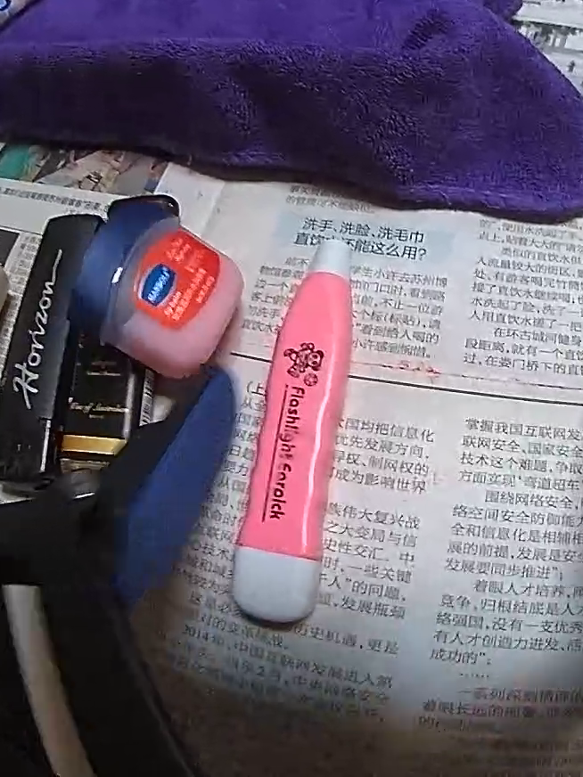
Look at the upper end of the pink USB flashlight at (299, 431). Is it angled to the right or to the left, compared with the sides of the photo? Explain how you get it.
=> Ends: upper (337, 240); lower (269, 621)
Result: Right
